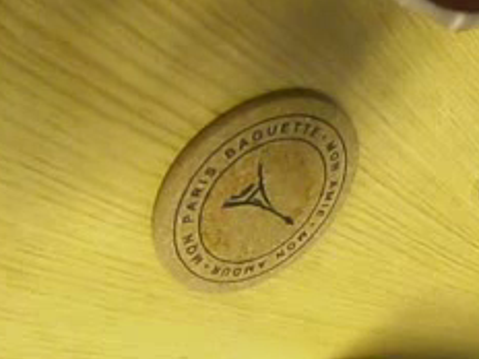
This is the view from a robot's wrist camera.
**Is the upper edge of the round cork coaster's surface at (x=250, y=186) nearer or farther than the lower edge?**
Nearer.

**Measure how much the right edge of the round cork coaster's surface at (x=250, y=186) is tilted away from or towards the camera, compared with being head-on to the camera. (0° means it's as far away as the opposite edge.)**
Away by 35°.

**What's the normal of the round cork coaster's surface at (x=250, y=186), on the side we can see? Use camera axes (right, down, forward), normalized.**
x=0.52, y=0.35, z=-0.78

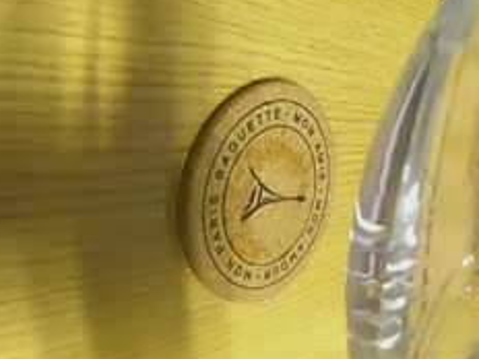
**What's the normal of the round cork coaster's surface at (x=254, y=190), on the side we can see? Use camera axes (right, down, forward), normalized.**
x=0.71, y=0.03, z=-0.71

